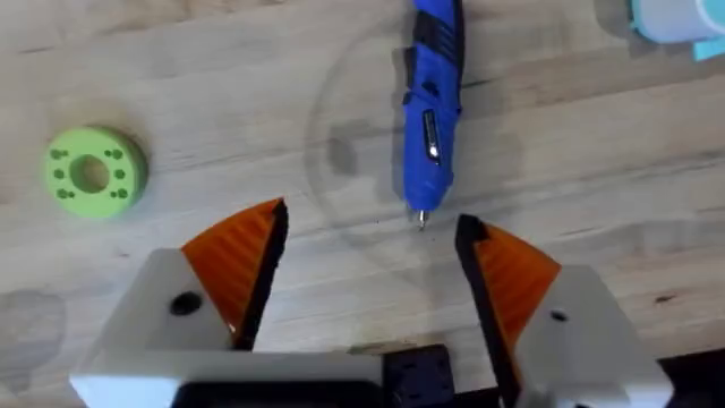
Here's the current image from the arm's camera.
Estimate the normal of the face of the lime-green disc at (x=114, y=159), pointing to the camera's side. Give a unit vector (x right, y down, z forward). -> (0.00, 0.24, -0.97)
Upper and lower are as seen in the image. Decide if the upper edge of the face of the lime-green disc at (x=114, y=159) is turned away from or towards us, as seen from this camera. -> Towards us
